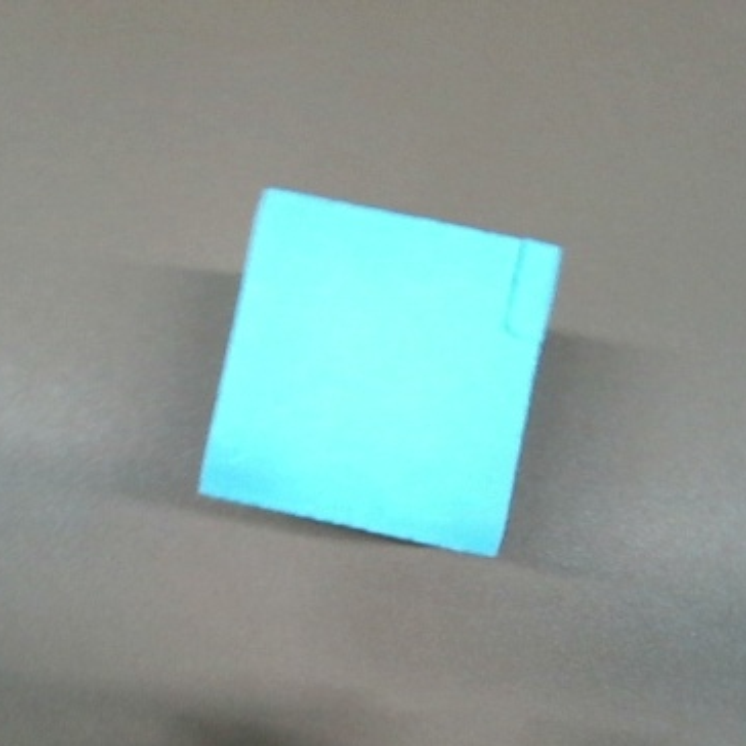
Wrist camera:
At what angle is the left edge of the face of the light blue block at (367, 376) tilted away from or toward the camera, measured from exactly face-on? 2° toward
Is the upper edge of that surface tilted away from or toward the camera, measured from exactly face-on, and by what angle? 9° away
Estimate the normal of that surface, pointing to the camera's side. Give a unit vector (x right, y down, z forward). (0.04, -0.16, -0.99)
